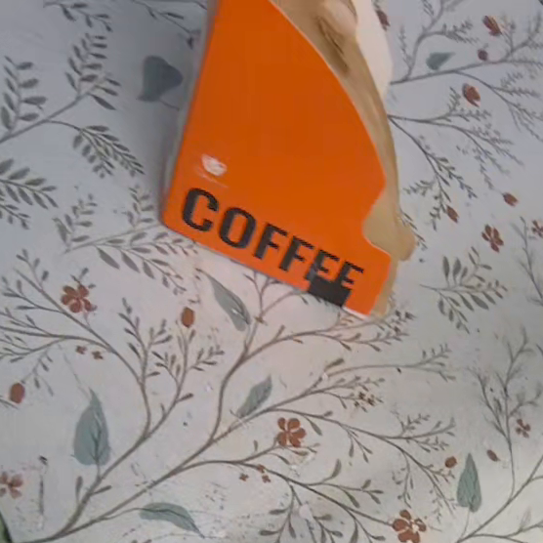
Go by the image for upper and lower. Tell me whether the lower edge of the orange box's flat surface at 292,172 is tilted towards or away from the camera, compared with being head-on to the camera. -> away
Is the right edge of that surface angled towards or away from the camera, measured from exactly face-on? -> towards
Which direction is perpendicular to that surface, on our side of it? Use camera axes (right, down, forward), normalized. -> x=-0.15, y=0.72, z=-0.68
